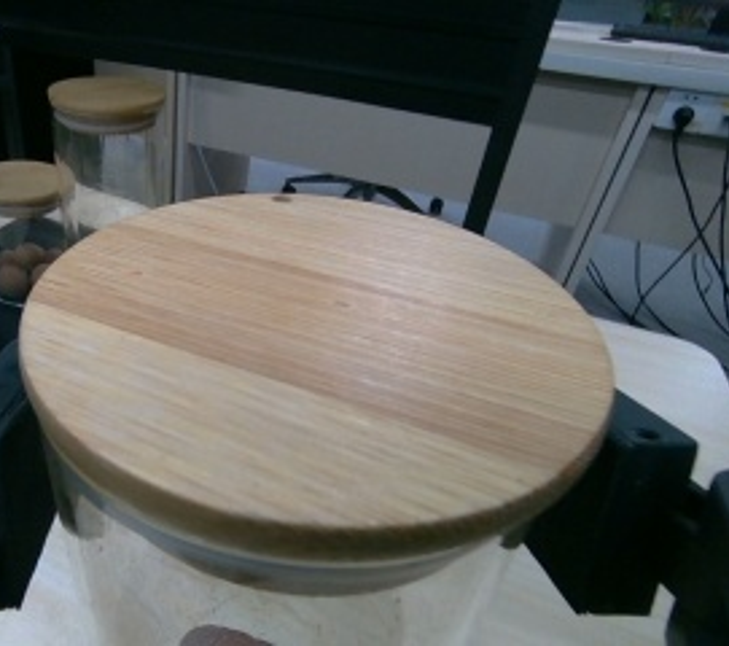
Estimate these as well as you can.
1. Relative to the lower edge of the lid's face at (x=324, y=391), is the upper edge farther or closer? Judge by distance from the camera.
farther
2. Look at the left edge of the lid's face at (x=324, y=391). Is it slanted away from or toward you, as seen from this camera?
toward
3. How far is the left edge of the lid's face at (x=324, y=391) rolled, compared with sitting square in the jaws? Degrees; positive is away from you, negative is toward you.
-1
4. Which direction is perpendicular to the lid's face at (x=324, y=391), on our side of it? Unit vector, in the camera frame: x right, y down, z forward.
x=0.17, y=-0.80, z=-0.58
